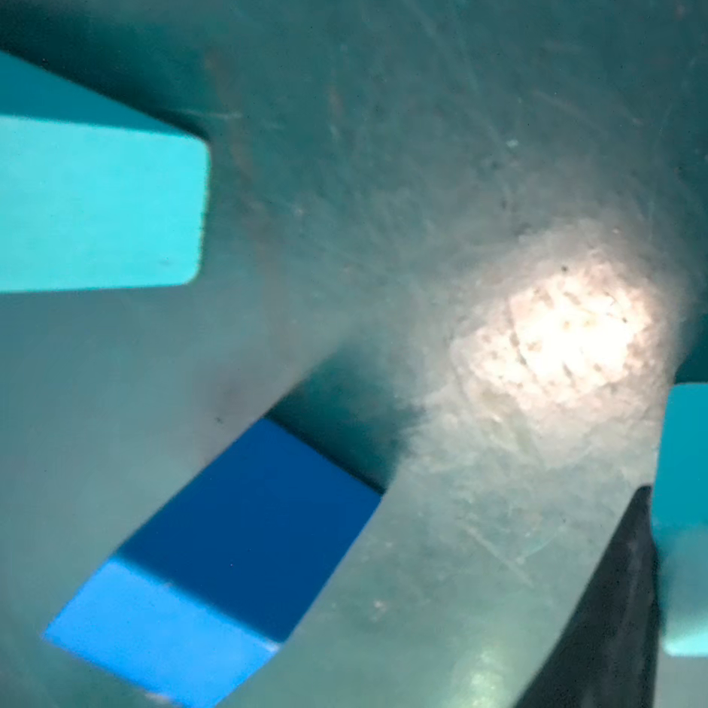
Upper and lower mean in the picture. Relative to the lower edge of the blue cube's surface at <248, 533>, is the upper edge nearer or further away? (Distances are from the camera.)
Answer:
further away
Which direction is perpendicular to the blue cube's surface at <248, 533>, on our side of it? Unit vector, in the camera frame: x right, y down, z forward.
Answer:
[0.38, -0.51, -0.77]
